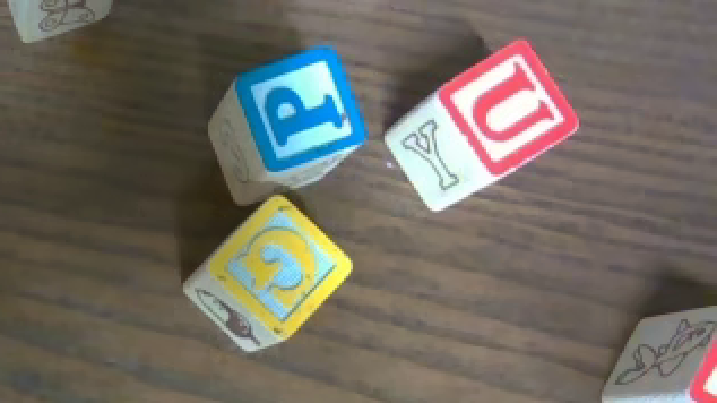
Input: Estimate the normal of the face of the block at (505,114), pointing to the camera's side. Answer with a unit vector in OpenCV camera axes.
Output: (0.40, -0.28, -0.87)
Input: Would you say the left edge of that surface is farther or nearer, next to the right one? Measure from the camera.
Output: nearer
